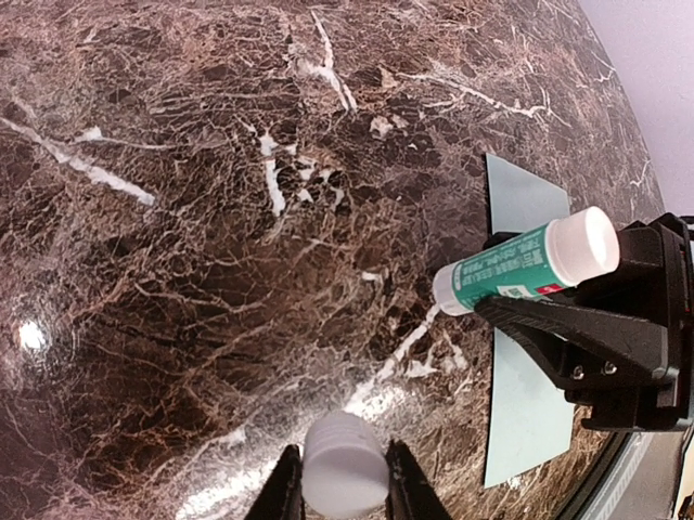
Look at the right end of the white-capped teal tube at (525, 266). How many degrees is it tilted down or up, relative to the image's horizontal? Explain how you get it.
Ends: right (616, 233); left (434, 296)
Result: Up by 19°.
